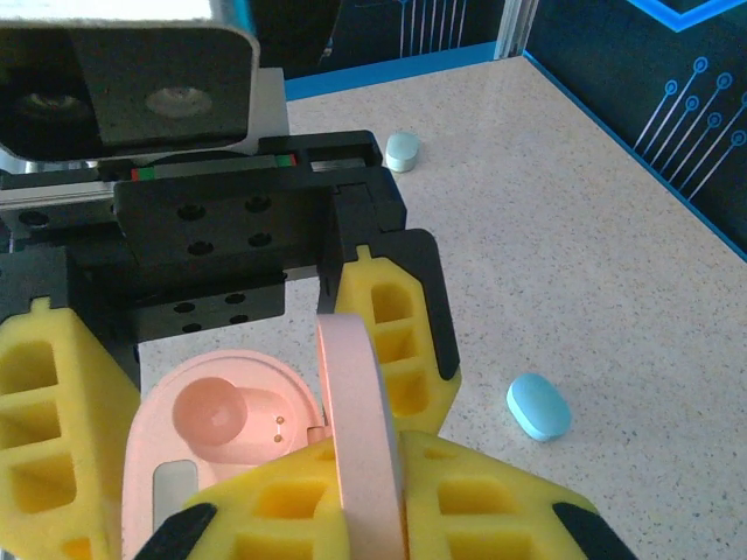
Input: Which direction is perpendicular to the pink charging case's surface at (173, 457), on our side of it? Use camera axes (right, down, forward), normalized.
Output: x=0.16, y=-0.35, z=-0.92
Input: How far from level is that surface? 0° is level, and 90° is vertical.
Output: 18 deg.
